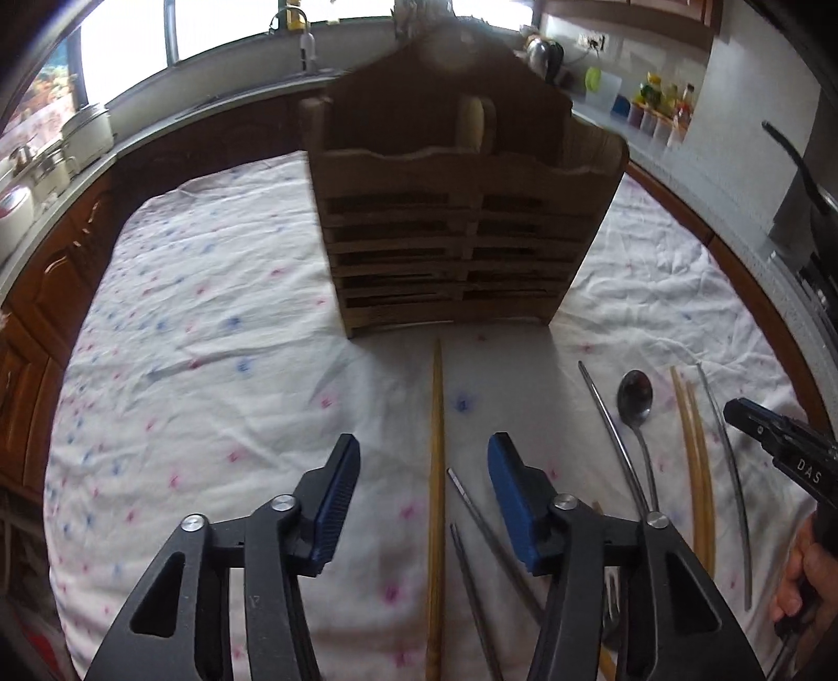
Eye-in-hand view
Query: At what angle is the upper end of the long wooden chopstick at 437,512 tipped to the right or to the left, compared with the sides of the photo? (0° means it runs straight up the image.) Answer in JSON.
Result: {"direction": "right", "degrees": 1}
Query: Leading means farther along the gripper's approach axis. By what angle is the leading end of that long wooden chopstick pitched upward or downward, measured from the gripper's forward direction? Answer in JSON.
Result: {"direction": "up", "degrees": 41}
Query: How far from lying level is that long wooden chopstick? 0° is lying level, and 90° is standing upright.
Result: 0°.
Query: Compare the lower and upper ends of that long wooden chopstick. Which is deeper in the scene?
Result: The upper end.
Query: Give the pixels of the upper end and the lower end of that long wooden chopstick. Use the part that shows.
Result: 437,338 and 434,680
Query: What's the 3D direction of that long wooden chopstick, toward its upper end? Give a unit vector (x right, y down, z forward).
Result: [0.03, -0.80, 0.59]
